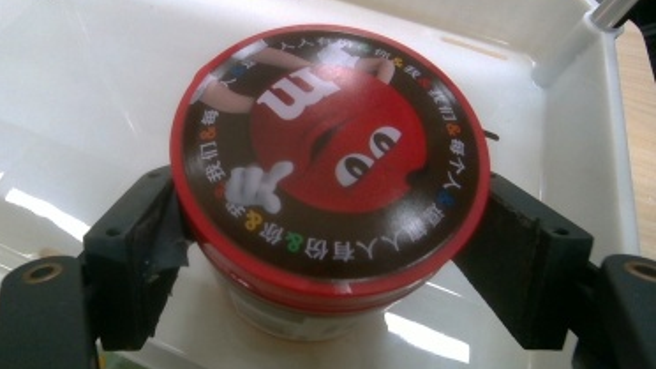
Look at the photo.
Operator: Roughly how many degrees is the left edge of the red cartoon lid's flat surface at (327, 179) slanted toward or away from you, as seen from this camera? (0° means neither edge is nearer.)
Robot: 7 degrees toward
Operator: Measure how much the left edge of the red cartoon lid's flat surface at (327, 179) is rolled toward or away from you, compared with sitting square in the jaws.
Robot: 0 degrees
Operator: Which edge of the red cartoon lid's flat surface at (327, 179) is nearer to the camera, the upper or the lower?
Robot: lower
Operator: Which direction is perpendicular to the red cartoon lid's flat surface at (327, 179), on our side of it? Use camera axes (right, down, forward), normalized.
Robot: [0.12, -0.38, -0.92]
